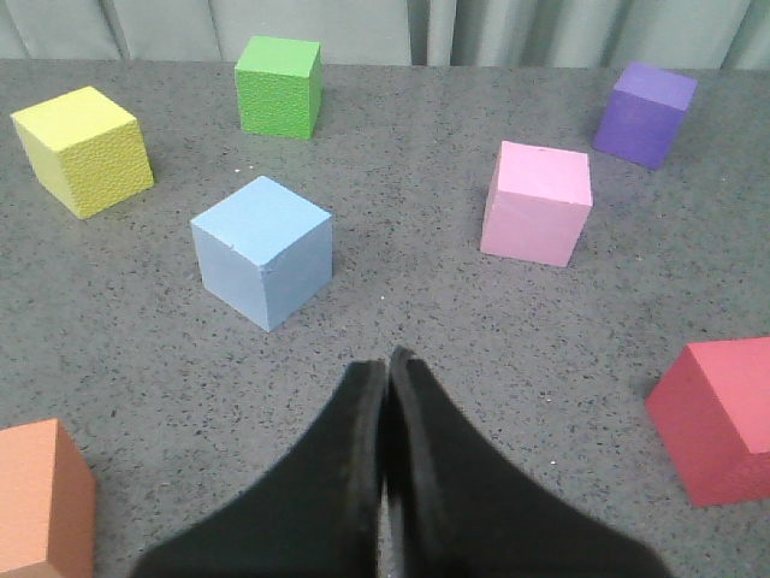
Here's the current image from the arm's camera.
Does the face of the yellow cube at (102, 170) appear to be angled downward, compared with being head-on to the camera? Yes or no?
Yes.
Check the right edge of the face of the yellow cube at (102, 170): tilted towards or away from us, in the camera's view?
Away from us.
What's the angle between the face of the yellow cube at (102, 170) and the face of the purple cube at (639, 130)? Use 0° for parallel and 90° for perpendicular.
79 degrees.
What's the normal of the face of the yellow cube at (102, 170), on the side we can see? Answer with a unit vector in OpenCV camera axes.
[0.75, 0.53, -0.40]
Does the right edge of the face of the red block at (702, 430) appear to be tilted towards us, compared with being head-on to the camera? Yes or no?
Yes.
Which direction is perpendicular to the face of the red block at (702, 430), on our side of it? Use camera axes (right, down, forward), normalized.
[-0.99, 0.05, -0.14]
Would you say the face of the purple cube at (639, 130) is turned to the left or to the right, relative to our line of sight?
To the left.
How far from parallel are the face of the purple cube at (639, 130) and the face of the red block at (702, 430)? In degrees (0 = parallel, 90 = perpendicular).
52 degrees.
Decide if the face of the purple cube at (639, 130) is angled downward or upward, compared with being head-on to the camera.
Downward.
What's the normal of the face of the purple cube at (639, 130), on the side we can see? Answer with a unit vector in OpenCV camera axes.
[-0.51, 0.63, -0.59]
